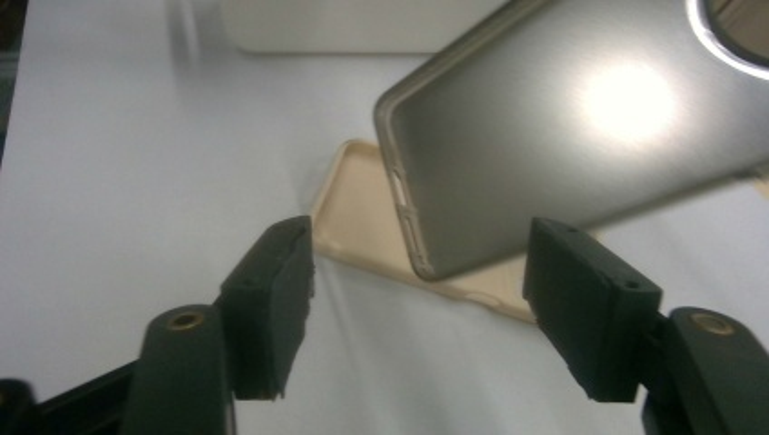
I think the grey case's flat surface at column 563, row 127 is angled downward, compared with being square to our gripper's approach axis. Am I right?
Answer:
No
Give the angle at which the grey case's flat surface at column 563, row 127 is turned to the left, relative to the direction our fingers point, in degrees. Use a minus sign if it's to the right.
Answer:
26
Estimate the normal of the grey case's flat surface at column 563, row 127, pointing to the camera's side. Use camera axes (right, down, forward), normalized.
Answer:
(-0.42, 0.04, -0.91)
